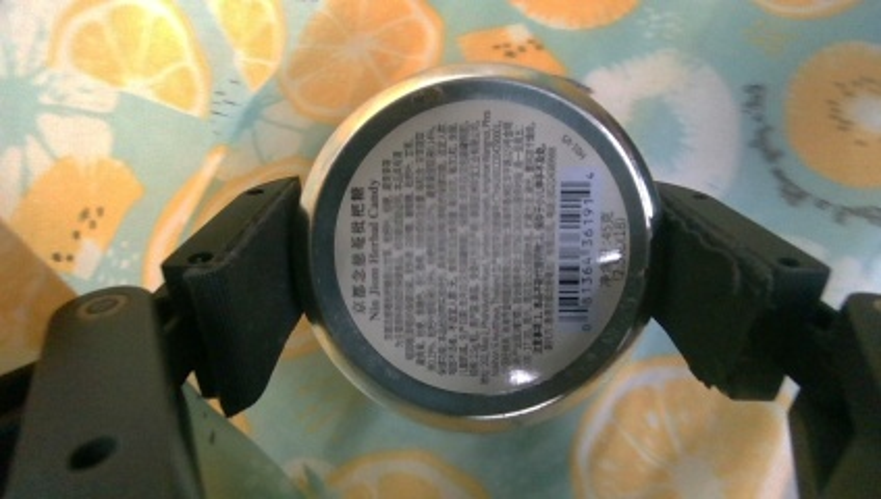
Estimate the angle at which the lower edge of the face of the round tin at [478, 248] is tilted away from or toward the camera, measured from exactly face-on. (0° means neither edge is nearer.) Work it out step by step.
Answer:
Normal (right, down, forward): [-0.02, 0.11, -0.99]
Result: Away by 6°.
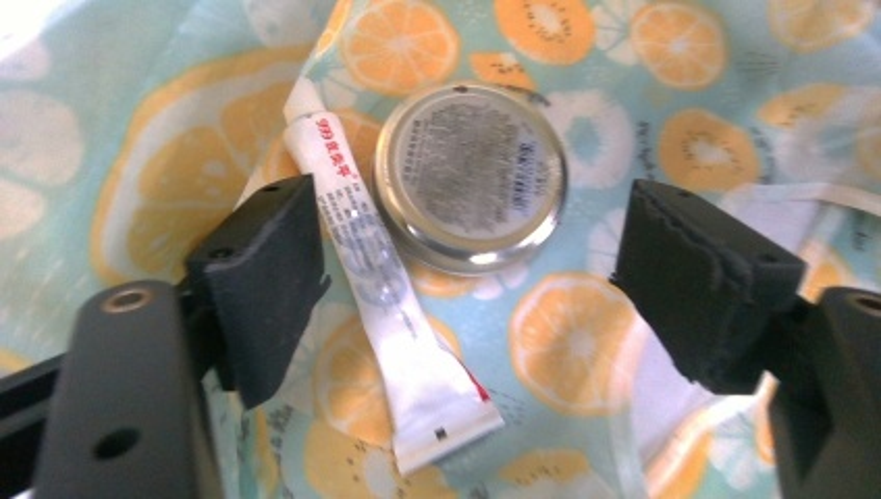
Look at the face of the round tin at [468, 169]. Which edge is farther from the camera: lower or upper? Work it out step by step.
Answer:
Normal (right, down, forward): [0.17, -0.25, -0.95]
Result: Upper.
